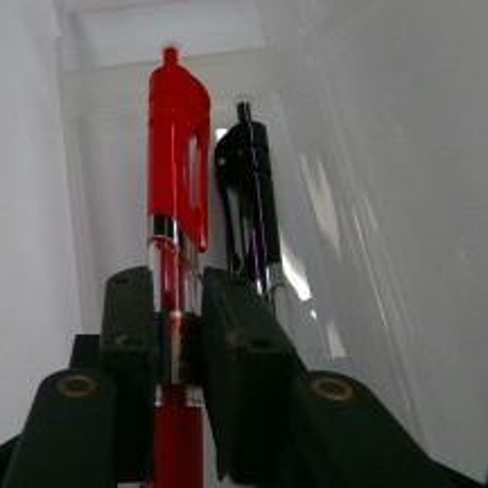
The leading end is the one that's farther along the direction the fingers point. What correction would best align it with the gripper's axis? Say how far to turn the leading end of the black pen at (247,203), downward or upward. Turn it 59° downward
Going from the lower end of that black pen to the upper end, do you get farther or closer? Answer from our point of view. Farther
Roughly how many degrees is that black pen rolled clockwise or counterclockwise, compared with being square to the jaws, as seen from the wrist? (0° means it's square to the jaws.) 1° counterclockwise
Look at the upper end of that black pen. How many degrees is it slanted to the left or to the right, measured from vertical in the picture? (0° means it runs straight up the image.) 4° to the left
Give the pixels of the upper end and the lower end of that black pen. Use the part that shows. (240,102) and (253,300)
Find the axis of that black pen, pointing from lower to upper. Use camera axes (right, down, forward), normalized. (-0.07, -0.96, 0.27)
